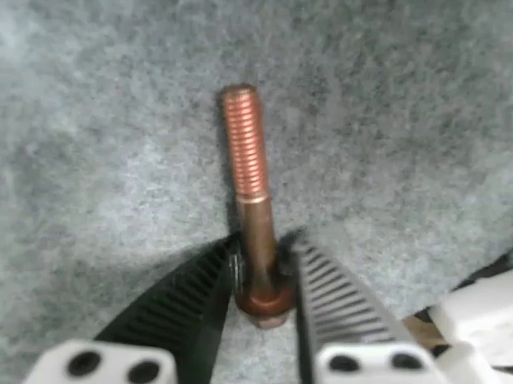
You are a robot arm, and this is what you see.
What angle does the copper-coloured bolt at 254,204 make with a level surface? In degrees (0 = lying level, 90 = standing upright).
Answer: 4°.
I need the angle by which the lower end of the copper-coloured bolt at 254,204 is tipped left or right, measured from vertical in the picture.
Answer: Right by 7°.
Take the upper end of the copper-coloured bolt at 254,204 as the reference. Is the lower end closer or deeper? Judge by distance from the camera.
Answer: Deeper.
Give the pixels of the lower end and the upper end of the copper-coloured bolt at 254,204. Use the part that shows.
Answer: 270,327 and 238,84
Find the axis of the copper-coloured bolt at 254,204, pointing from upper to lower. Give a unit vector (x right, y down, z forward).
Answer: x=0.11, y=0.89, z=0.45
